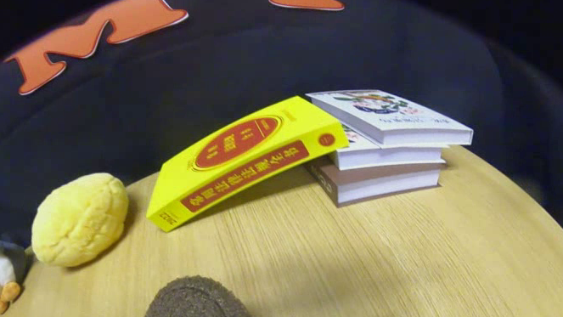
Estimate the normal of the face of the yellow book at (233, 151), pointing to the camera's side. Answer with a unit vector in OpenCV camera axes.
(-0.45, -0.75, -0.48)

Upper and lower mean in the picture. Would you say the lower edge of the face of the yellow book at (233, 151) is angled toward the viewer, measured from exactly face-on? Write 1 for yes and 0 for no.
1

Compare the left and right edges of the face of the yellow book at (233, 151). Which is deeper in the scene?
the left edge

